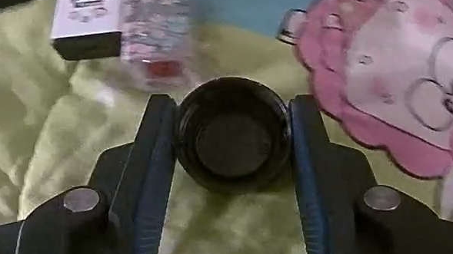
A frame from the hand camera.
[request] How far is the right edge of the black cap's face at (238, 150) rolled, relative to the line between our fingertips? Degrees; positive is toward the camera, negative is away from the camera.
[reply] 8
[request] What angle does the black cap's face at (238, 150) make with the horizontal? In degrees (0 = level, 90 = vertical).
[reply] 19 degrees
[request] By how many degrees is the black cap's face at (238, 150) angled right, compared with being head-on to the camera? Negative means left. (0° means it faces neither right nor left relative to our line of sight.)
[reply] -7
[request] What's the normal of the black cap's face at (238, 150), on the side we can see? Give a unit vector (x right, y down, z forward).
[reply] [-0.15, -0.03, -0.99]
